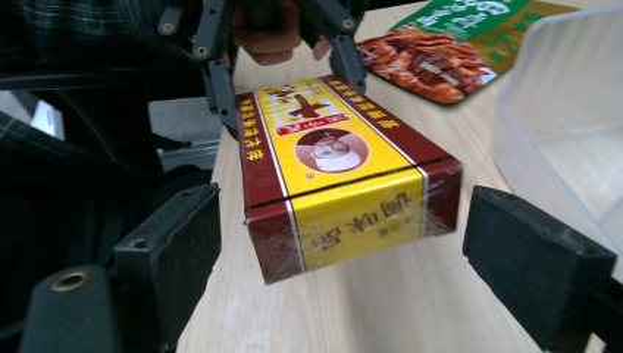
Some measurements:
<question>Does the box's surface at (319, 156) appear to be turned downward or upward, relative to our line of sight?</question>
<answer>upward</answer>
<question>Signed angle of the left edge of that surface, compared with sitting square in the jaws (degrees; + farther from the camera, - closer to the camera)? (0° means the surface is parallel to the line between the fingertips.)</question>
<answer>9</answer>
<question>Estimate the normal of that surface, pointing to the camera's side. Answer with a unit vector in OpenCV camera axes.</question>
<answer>(-0.14, -0.83, -0.54)</answer>
